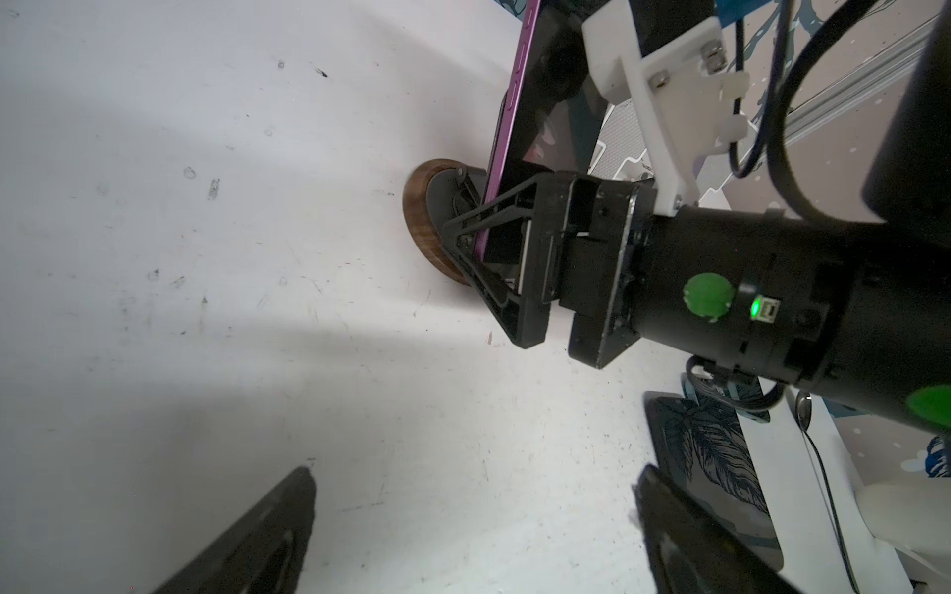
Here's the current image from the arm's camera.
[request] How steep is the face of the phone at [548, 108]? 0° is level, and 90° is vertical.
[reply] 45 degrees
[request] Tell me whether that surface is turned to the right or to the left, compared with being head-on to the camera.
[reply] Right
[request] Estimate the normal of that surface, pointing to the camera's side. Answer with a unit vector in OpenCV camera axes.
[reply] x=0.58, y=0.38, z=-0.72
